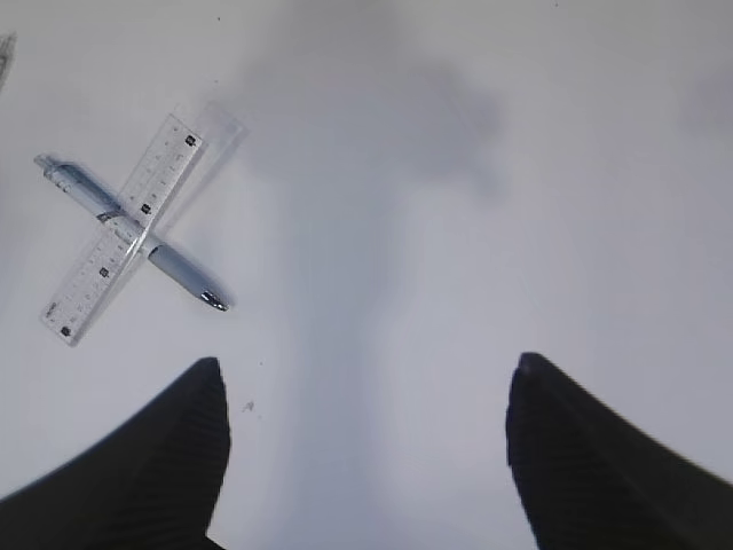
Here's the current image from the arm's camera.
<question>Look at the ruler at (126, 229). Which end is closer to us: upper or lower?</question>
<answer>the upper end</answer>
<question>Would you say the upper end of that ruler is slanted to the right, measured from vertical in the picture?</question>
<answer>yes</answer>
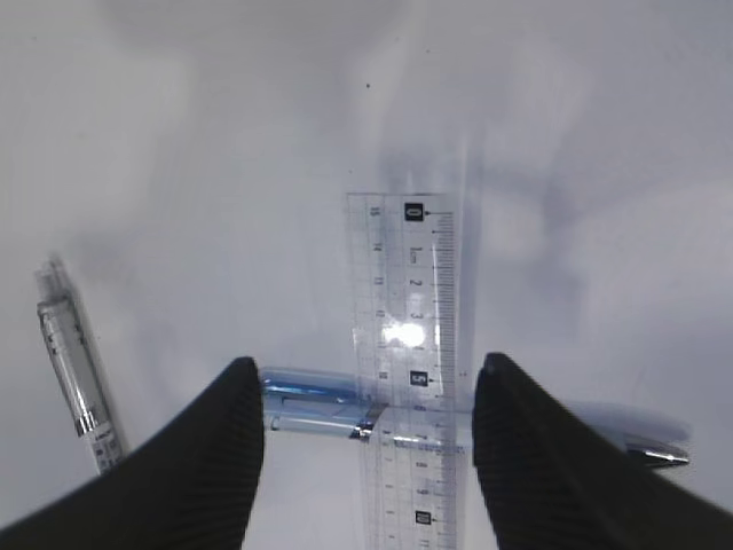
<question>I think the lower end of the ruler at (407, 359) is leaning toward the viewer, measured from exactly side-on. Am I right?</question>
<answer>no</answer>
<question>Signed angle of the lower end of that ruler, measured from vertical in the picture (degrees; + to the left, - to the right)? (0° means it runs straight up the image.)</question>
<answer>-2</answer>
